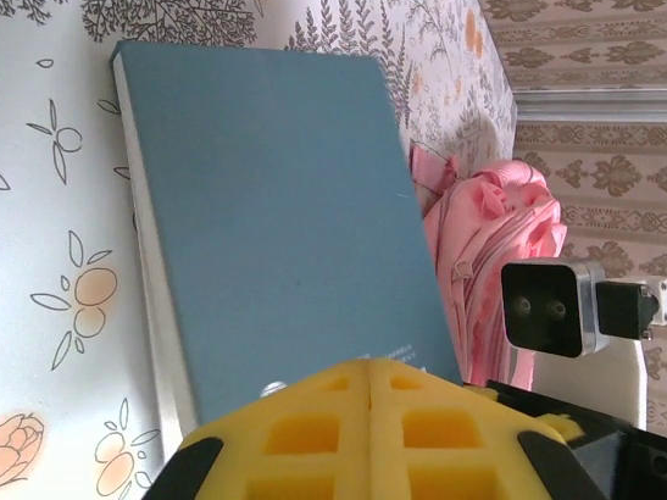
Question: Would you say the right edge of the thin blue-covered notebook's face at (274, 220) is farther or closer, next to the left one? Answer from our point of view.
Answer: Farther

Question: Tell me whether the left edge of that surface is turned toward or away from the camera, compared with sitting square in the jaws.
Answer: Toward

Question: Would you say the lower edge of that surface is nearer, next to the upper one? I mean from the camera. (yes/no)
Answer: Yes

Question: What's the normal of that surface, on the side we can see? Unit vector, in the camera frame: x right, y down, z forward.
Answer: (0.62, -0.12, -0.78)

